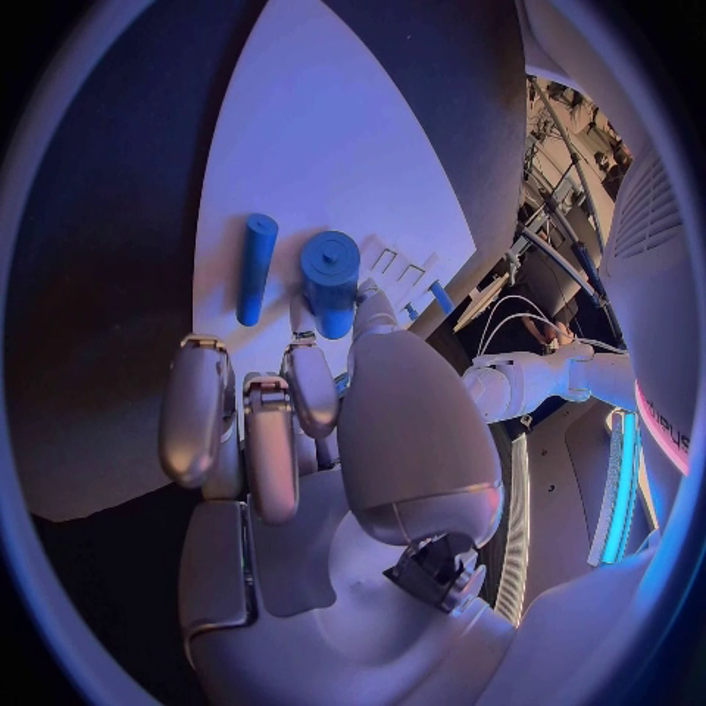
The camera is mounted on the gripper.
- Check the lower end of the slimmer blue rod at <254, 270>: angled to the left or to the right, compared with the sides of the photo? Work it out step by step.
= Ends: lower <246, 326>; upper <265, 215>
Result: Left
